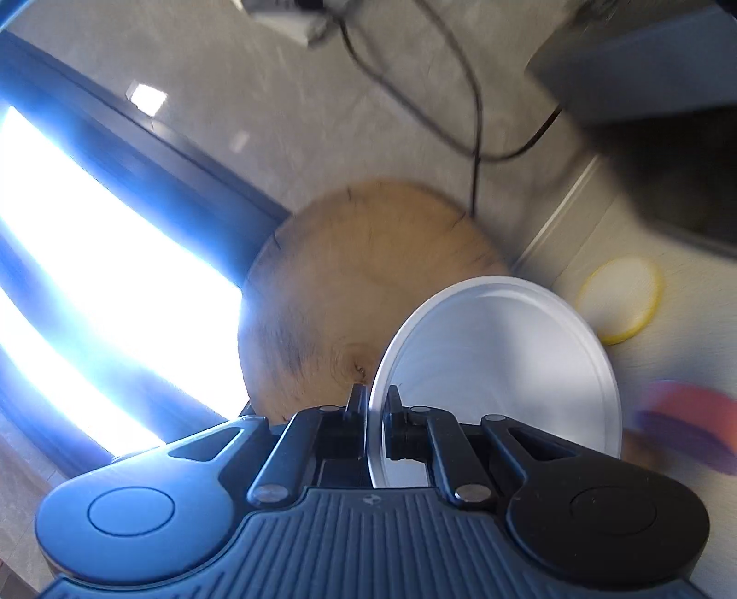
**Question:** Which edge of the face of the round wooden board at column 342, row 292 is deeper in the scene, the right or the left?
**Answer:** left

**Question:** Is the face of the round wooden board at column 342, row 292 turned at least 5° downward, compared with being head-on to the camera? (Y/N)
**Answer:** Y

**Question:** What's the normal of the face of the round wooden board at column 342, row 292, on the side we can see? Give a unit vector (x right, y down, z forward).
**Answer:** x=-0.39, y=0.23, z=-0.89

